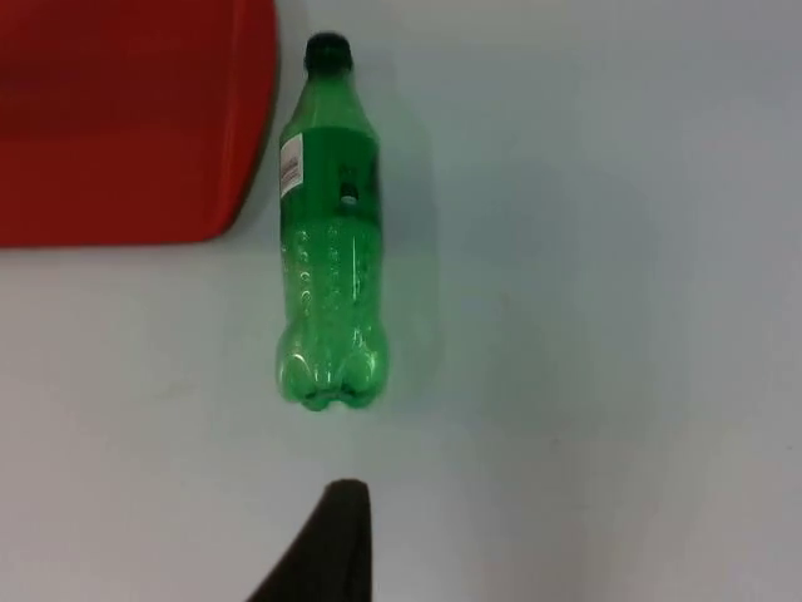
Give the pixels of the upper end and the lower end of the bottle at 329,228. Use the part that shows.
324,33 and 333,410
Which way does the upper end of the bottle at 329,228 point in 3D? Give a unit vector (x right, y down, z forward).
x=-0.05, y=-0.94, z=0.34
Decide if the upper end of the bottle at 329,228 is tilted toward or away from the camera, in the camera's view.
away
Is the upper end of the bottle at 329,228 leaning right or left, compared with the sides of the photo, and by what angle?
1 degree left
